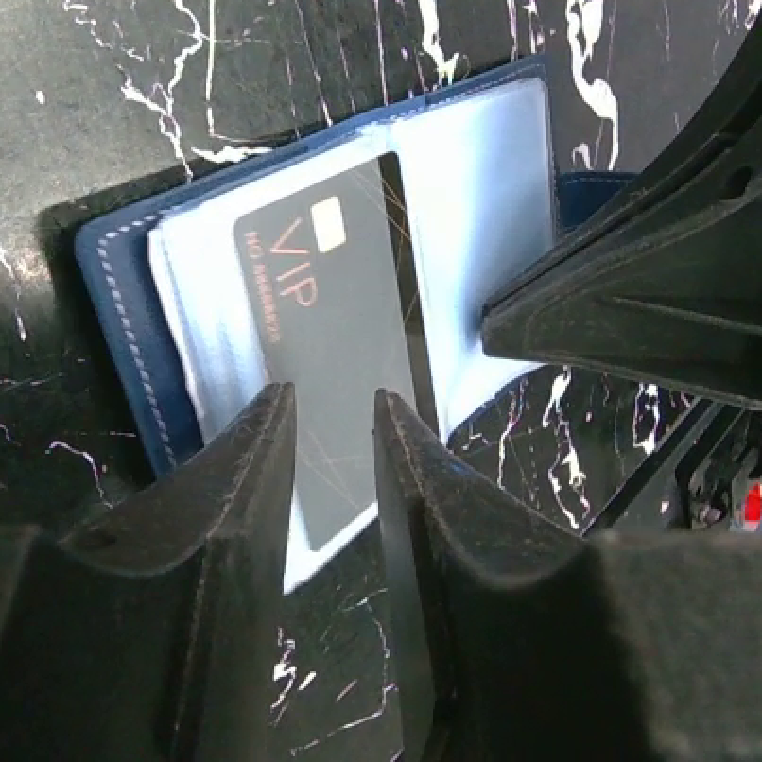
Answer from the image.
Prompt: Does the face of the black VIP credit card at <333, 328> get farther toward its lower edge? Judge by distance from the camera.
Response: yep

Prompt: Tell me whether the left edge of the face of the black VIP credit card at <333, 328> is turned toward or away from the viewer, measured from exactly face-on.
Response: toward

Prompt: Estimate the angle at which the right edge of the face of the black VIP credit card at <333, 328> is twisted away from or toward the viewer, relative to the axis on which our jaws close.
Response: away by 45°

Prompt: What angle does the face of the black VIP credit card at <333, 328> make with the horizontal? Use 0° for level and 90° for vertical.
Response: 4°

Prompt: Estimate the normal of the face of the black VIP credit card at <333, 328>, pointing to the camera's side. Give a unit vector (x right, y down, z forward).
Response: [0.75, 0.22, -0.63]

